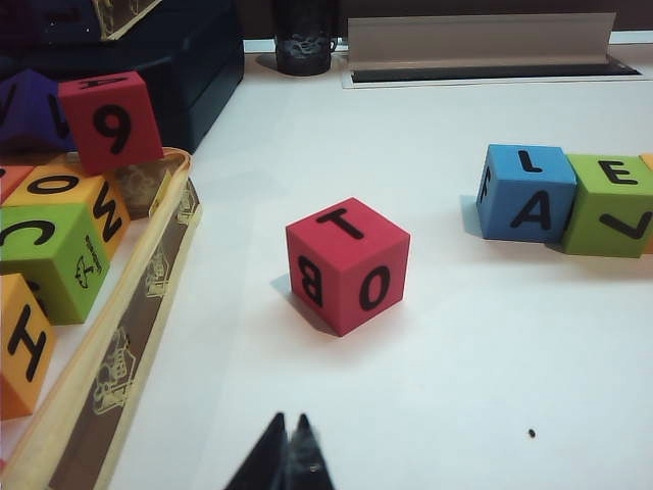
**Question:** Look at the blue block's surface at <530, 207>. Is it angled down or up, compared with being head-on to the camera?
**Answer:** down

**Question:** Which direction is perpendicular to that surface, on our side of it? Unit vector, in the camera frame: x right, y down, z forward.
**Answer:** x=-0.16, y=0.66, z=-0.74

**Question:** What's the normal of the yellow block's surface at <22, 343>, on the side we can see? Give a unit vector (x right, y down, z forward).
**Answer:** x=0.99, y=-0.10, z=0.14

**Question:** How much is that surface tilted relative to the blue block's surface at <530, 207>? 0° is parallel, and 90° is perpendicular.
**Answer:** 71 degrees

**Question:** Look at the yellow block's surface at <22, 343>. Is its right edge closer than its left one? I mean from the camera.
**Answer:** nope

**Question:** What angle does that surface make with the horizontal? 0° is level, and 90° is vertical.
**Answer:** 88 degrees

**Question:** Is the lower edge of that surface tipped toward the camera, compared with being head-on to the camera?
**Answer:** yep

